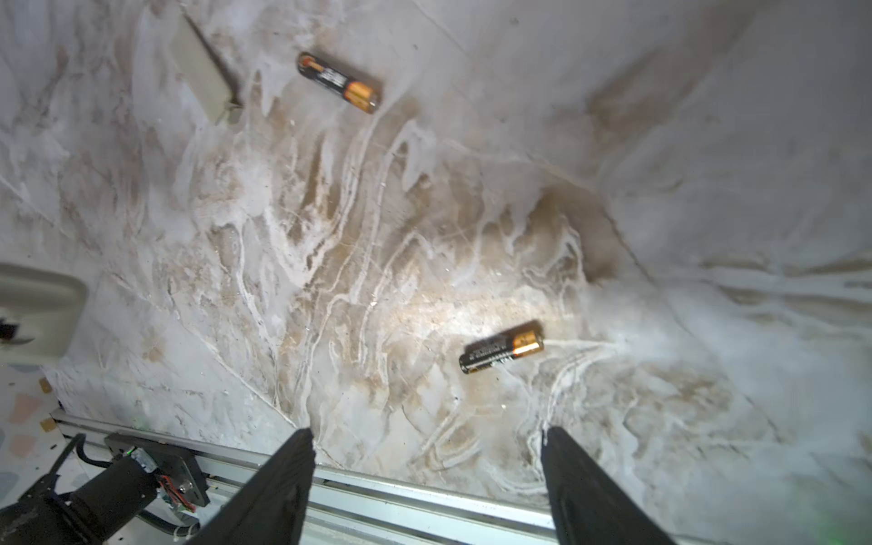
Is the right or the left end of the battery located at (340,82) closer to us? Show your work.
Ends: left (297,57); right (378,105)
Axis, right to left (right, down, forward): x=-0.83, y=-0.53, z=0.14
Result: right
